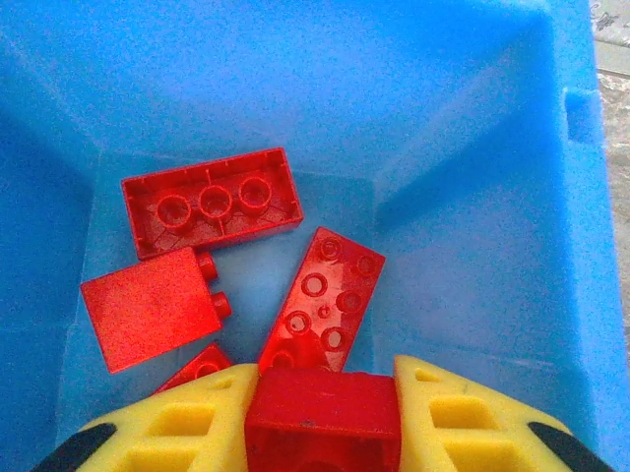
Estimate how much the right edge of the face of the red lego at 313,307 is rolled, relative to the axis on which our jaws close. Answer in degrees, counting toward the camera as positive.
-10
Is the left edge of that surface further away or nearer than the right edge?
Nearer.
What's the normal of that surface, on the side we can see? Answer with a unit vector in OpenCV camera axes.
(0.16, -0.21, -0.96)
